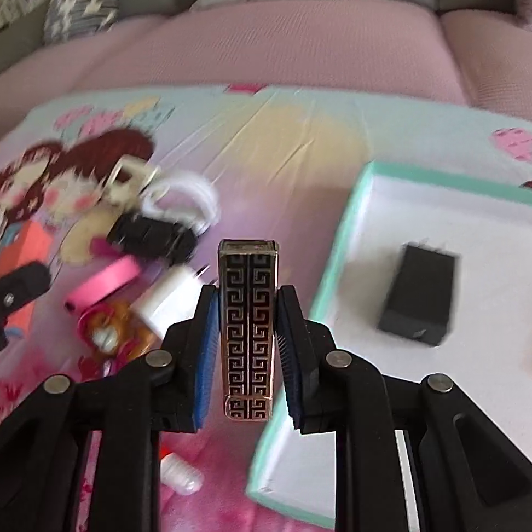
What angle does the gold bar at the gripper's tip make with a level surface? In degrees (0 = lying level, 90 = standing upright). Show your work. Ends: lower (247, 420); upper (246, 240)
Axis, upper to lower (right, down, forward): [-0.01, 0.93, 0.37]
Up: [-0.14, -0.53, -0.83]
Result: 54 degrees
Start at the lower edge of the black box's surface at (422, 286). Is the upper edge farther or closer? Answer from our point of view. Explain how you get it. Normal (right, down, forward): [-0.16, -0.58, -0.80]
Result: farther
